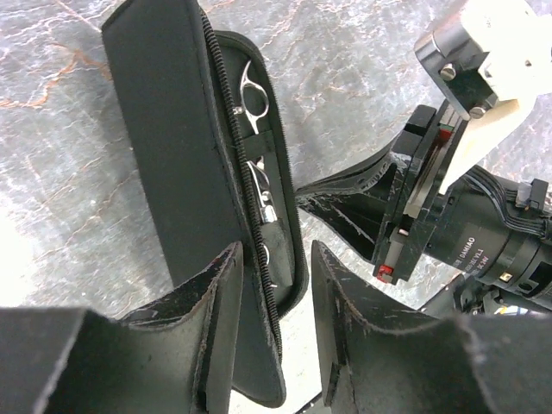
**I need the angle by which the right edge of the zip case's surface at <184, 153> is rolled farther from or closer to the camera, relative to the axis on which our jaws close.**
39° closer.

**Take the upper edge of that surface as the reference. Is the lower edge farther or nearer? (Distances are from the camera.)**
Farther.

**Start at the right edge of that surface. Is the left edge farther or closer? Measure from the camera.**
Farther.

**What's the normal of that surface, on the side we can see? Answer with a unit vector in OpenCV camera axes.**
[-0.65, 0.27, -0.71]

